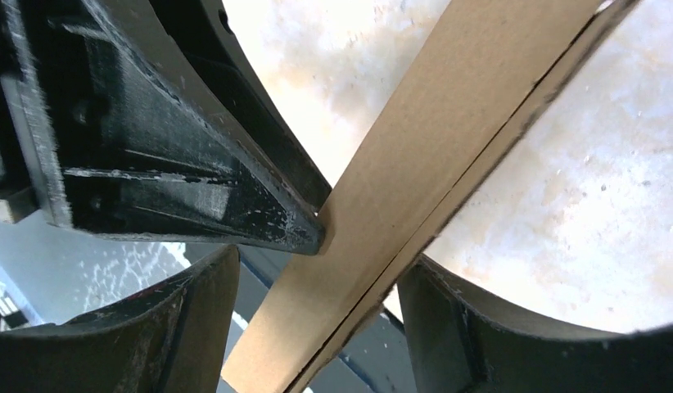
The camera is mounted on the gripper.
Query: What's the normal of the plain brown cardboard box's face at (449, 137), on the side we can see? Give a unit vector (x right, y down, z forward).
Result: x=-0.45, y=0.21, z=-0.87
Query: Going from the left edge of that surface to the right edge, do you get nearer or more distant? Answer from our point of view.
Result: Nearer
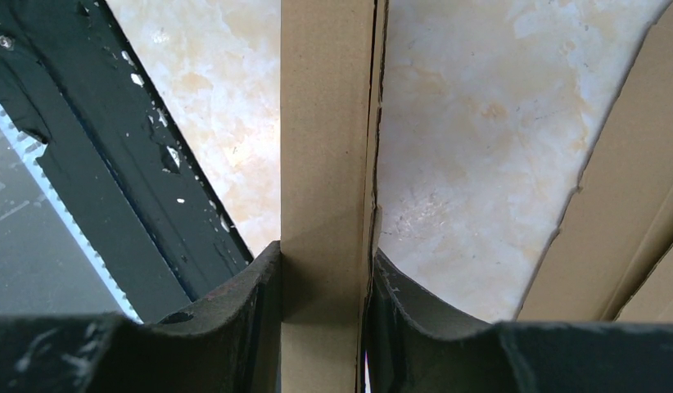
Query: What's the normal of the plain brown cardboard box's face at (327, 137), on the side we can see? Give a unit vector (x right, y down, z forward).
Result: x=-0.20, y=0.21, z=-0.96
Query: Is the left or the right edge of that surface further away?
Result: The left edge
